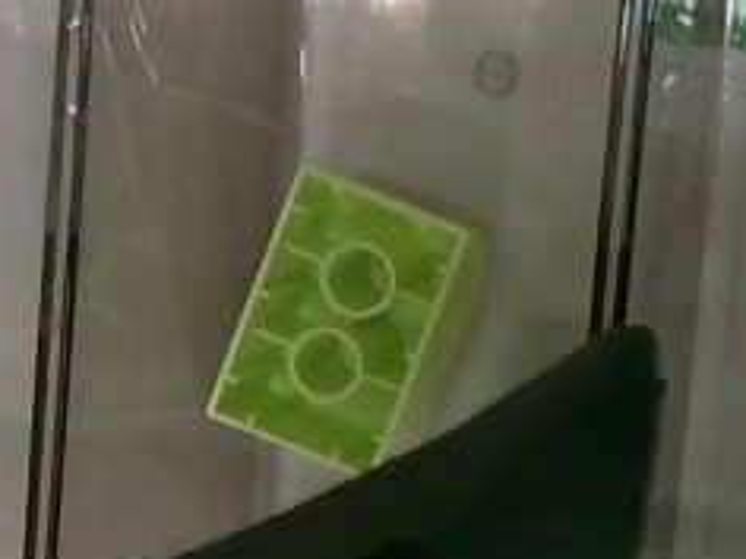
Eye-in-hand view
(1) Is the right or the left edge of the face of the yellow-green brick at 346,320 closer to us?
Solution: right
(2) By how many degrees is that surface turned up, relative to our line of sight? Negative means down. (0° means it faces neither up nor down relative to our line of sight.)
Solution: -10
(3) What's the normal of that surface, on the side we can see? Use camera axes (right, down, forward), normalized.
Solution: (-0.37, 0.12, -0.92)
